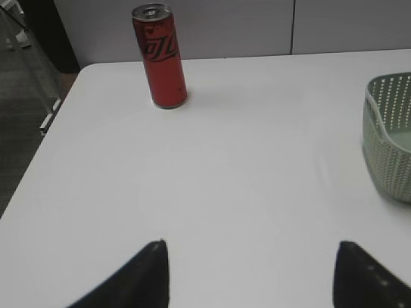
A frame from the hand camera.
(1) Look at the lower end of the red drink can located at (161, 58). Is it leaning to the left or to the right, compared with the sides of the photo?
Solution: To the right
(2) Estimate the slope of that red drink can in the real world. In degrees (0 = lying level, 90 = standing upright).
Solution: 87°
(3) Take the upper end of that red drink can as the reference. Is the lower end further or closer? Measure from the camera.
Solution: Further
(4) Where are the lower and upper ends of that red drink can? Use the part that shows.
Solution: (172, 108) and (148, 4)
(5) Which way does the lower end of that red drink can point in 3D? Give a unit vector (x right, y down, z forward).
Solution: x=0.11, y=0.72, z=0.69
